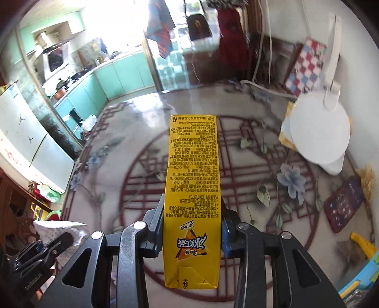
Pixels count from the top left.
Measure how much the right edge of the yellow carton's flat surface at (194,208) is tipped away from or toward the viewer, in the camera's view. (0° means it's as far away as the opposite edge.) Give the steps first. Normal (right, down, forward): x=-0.07, y=-0.41, z=-0.91
Result: toward by 2 deg
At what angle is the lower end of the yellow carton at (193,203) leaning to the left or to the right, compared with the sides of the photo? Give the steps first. Ends: lower (190,289); upper (194,114)
Result: left by 1 deg
